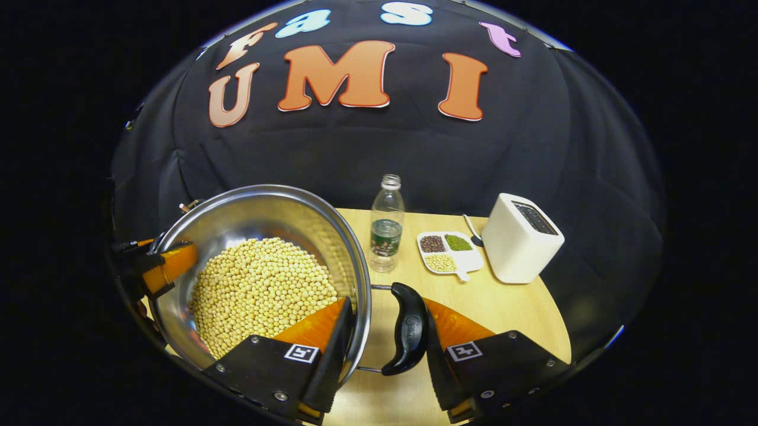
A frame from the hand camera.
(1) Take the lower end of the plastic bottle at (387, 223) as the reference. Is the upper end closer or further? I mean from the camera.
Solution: Closer.
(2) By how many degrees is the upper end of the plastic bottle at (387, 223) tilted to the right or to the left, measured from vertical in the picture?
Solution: 5° right.
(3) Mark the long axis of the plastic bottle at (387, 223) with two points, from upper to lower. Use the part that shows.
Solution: (391, 174) and (382, 272)
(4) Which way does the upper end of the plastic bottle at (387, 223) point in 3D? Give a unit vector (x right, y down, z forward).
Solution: x=0.06, y=-0.93, z=-0.38
